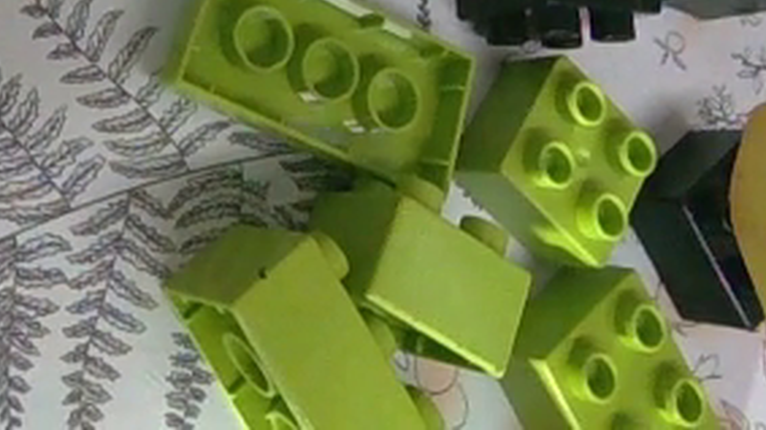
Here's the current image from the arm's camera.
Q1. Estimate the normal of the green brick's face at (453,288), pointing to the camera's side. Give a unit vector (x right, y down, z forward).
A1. (0.53, 0.02, -0.85)

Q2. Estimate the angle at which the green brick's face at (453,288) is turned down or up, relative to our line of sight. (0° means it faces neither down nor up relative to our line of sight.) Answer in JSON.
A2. {"direction": "down", "degrees": 4}

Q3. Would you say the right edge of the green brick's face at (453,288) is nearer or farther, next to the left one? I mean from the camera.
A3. farther

